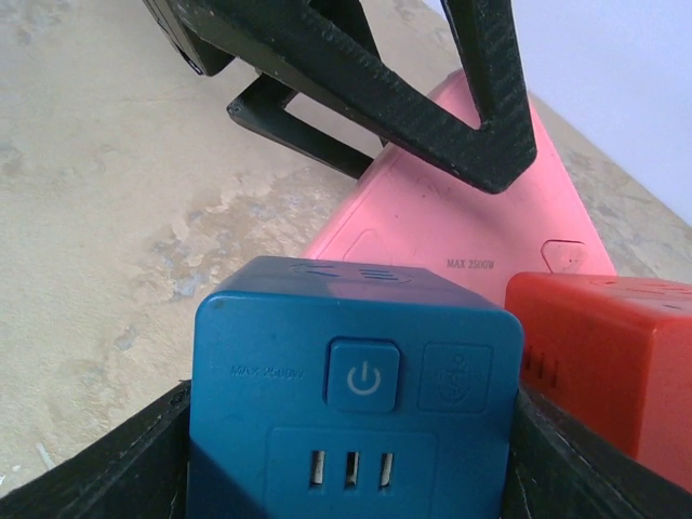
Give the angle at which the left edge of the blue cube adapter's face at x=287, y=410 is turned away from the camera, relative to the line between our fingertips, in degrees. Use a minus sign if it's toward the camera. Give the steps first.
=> Normal (right, down, forward): (0.08, 0.08, -0.99)
Line between the fingertips: (1.00, 0.00, -0.01)
Result: -5
